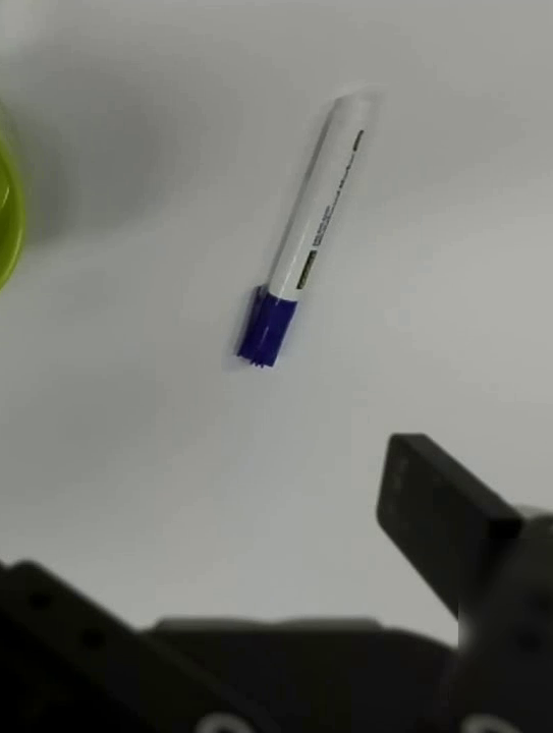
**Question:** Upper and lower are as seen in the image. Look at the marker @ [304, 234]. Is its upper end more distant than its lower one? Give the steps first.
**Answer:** Ends: upper [361, 90]; lower [253, 364]
Axis, lower to upper (right, down, forward): (0.34, -0.88, -0.32)
Result: No

